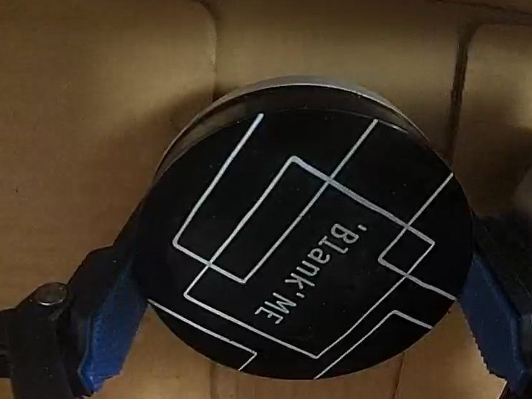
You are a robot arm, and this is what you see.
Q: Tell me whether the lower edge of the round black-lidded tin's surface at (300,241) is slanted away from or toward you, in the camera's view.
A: Away from me.
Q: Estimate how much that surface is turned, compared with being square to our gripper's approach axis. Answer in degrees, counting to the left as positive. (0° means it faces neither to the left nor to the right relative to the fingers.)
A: 1
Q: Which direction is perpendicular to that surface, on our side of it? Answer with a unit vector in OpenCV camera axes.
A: x=-0.07, y=0.49, z=-0.87
